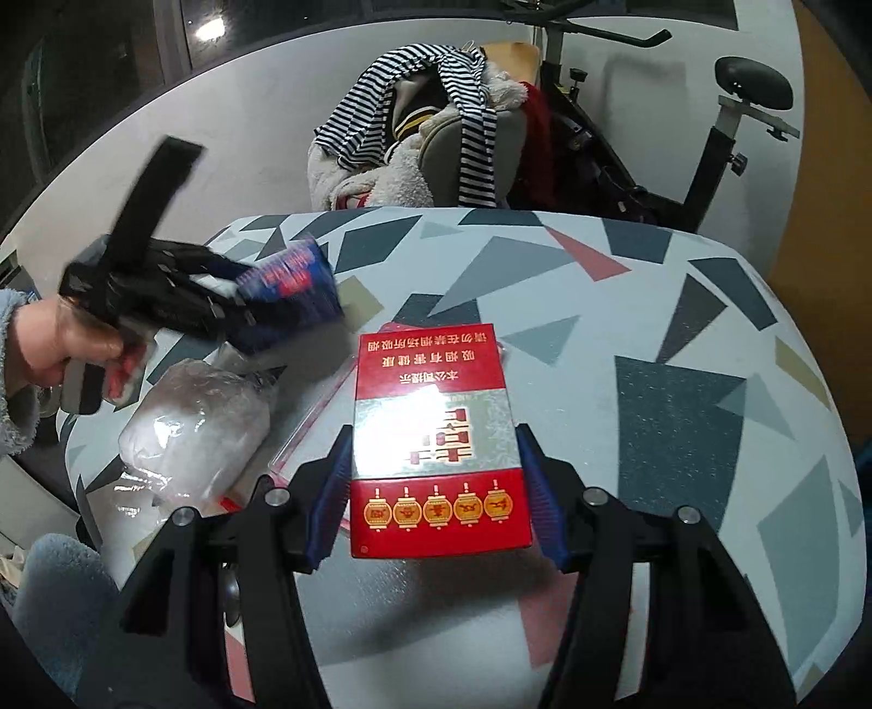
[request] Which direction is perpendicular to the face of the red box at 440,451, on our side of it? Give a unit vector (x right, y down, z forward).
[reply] x=-0.08, y=-0.59, z=-0.80
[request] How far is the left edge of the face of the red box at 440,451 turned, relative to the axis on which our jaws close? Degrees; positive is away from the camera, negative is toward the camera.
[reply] 5
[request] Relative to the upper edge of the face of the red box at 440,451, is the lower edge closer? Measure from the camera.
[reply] yes
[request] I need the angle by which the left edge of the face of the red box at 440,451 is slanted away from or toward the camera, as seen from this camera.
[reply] 4 degrees away from the camera
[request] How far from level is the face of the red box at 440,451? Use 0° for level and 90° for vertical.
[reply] 10 degrees
